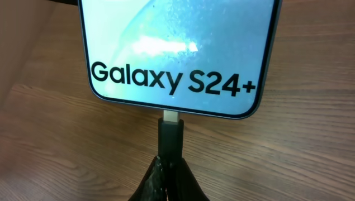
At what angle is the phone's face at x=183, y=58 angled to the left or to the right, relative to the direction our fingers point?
11° left.

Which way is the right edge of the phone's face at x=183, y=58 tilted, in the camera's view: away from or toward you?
Toward.

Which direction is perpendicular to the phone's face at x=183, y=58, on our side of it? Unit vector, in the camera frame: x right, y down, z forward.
(-0.18, 0.31, -0.93)

